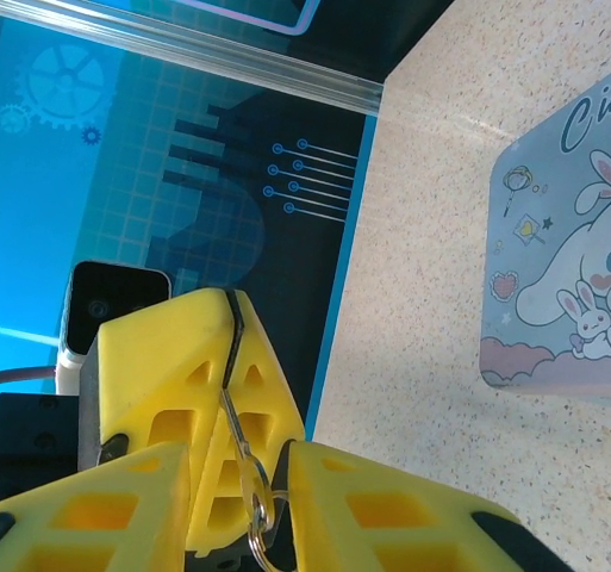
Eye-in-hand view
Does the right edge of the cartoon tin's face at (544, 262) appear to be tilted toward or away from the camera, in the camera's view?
Toward
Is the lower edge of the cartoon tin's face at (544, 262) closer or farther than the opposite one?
Closer
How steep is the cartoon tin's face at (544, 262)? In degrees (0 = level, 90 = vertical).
1°
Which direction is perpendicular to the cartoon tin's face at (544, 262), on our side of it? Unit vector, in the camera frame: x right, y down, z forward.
(-0.94, -0.22, -0.25)
